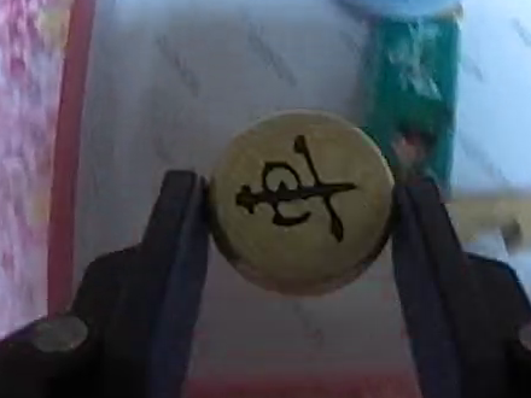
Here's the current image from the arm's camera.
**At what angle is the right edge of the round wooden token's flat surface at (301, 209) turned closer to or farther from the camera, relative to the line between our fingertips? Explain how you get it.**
Normal (right, down, forward): x=-0.01, y=-0.10, z=-0.99
Line between the fingertips: x=1.00, y=0.01, z=-0.02
Result: 0 degrees.

